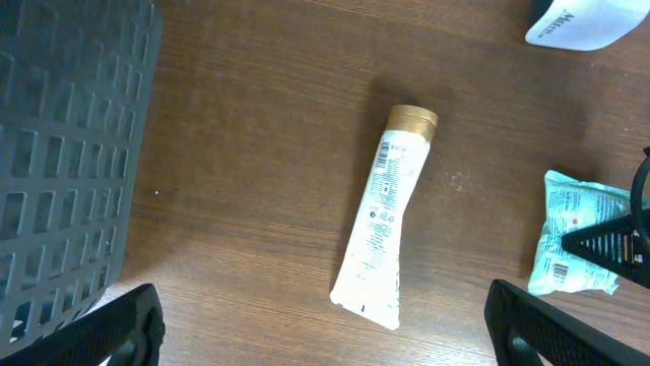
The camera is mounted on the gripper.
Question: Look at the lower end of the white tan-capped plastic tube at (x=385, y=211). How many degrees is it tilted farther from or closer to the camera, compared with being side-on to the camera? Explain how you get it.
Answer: Ends: lower (x=355, y=317); upper (x=414, y=106)
Axis, upper to lower (right, down, forward): [-0.25, 0.96, 0.08]
Result: Farther from the camera by 7°

